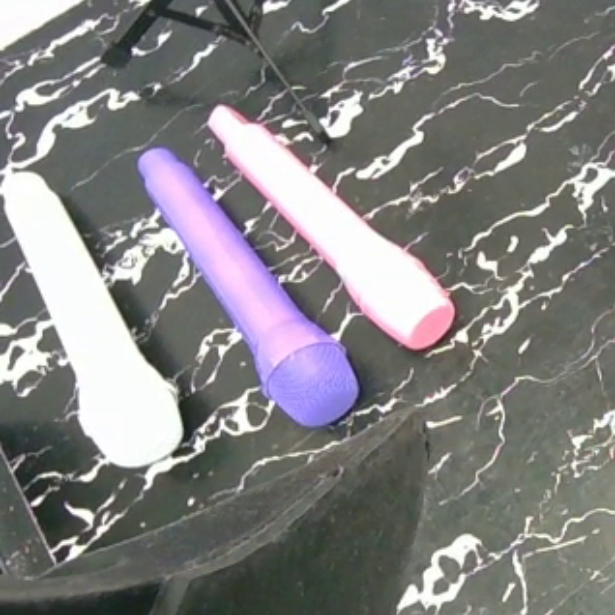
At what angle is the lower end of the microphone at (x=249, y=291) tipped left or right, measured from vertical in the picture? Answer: 35 deg right.
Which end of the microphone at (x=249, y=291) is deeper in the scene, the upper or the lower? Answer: Upper.
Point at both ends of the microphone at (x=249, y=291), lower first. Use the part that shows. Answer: (x=338, y=418) and (x=149, y=150)
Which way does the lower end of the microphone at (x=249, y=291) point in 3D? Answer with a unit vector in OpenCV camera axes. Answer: (0.44, 0.64, -0.63)
